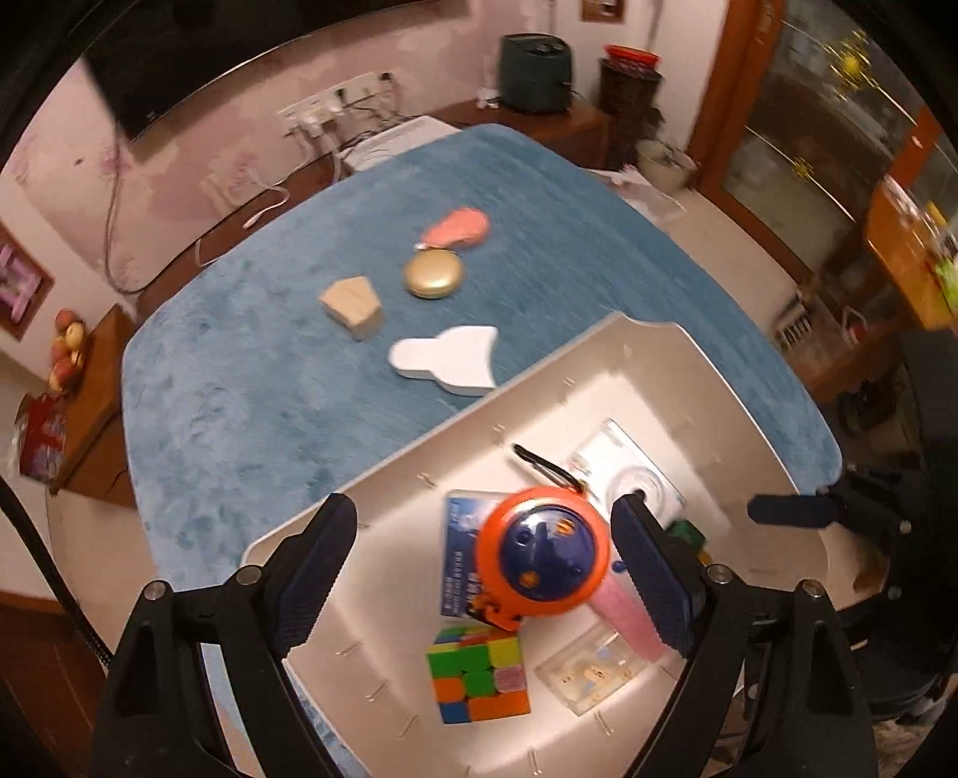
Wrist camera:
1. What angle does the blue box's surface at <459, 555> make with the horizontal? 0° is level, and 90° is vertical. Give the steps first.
Normal (right, down, forward): (-0.05, -0.38, -0.92)
Up: (-0.05, -0.38, -0.92)
Result: 0 degrees
